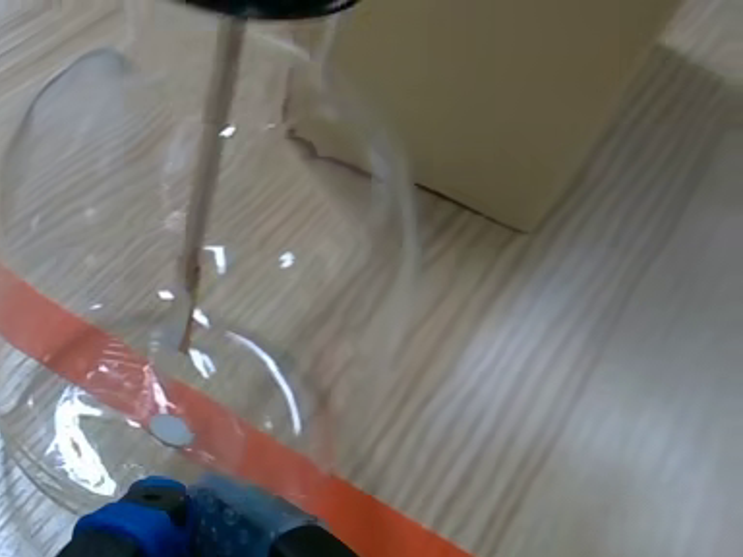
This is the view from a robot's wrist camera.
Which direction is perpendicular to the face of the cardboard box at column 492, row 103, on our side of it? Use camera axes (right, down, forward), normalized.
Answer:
[-0.36, 0.50, -0.79]
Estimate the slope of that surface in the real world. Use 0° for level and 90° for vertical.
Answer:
88 degrees
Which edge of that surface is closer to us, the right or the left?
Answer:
Right
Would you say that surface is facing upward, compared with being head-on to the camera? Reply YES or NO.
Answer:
NO
